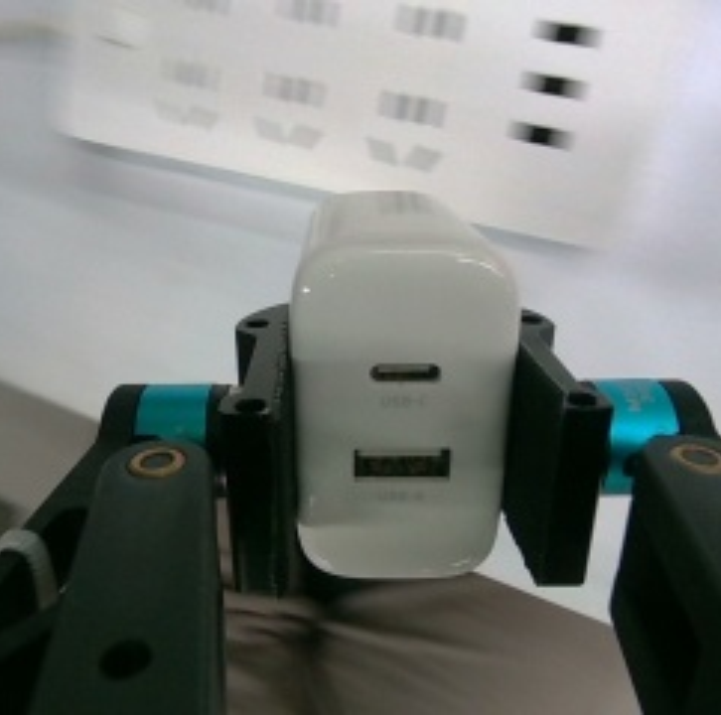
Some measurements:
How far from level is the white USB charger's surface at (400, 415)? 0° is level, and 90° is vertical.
23°
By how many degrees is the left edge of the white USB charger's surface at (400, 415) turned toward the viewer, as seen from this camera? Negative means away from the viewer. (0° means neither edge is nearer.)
6
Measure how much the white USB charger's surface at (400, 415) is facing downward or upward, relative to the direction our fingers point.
down by 2°
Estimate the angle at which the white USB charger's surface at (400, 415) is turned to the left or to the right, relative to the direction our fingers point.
left by 1°
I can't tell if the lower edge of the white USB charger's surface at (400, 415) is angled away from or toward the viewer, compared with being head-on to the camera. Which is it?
away
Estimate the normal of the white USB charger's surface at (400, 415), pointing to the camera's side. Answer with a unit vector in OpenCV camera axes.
(0.03, 0.34, -0.94)
